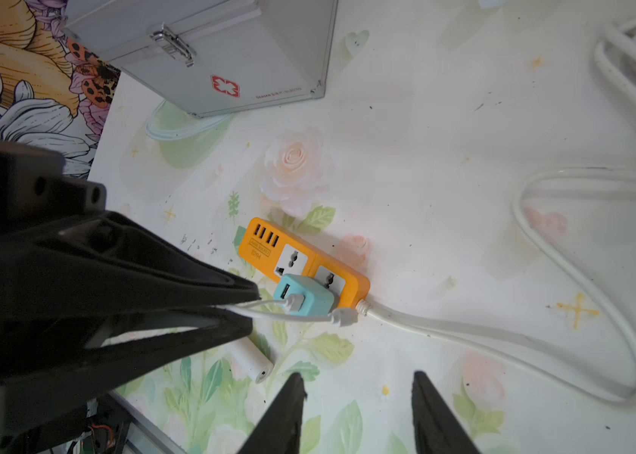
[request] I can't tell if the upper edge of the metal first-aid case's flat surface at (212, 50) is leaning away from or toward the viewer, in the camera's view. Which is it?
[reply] Toward the viewer
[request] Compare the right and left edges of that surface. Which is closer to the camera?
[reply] The right edge
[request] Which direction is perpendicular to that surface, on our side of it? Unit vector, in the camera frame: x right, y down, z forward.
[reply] (-0.13, 0.98, -0.16)
